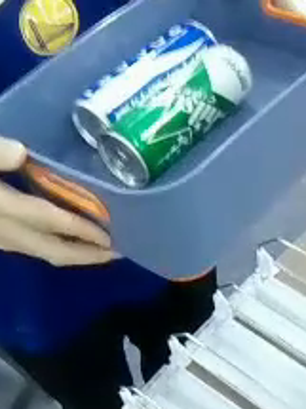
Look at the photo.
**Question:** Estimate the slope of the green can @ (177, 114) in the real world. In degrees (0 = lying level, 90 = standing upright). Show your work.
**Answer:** Ends: right (244, 58); left (112, 173)
Axis, left to right (right, down, forward): (0.67, -0.66, 0.35)
Up: (-0.21, -0.67, -0.72)
Result: 3°

